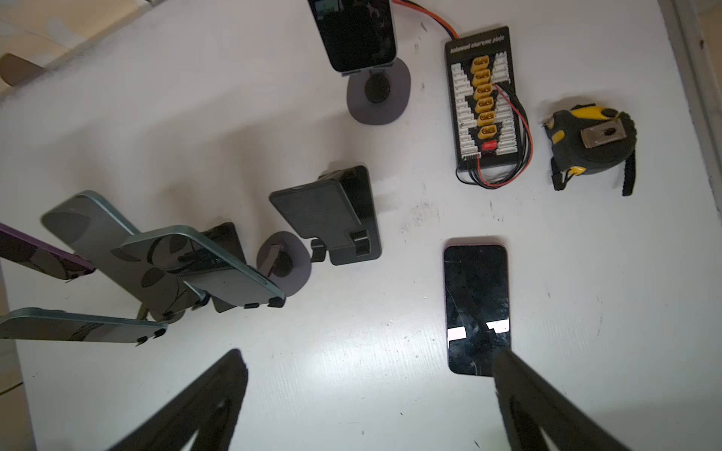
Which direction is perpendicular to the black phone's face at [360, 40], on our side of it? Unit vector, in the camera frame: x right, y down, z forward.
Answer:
x=-0.09, y=0.89, z=-0.45
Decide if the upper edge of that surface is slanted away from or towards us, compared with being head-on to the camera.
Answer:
towards
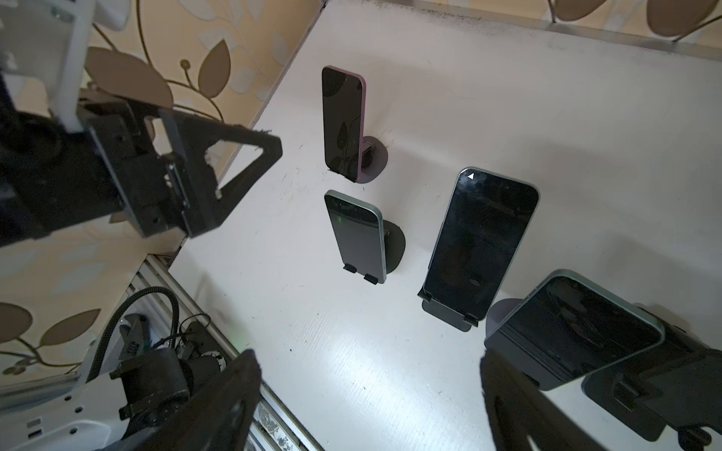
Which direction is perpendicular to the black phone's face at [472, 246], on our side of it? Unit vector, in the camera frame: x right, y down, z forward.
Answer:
x=-0.53, y=0.31, z=-0.79
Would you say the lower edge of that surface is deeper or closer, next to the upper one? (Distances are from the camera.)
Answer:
deeper
